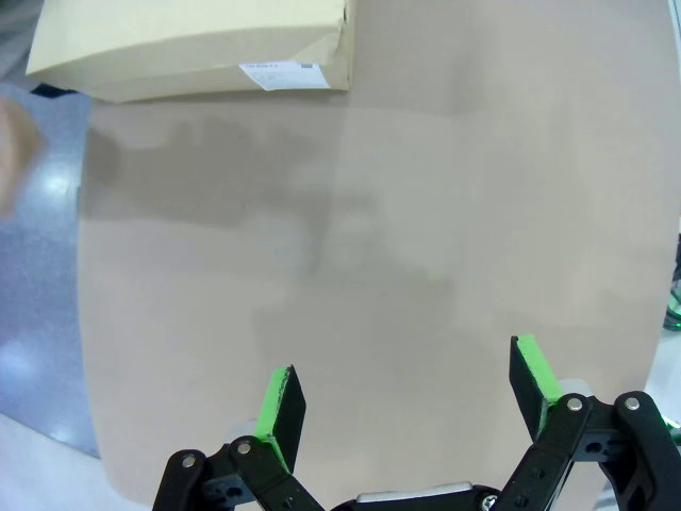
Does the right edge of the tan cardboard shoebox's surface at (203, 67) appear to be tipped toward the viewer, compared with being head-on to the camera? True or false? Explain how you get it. Normal (right, down, forward): x=-0.08, y=0.99, z=0.13
Result: true
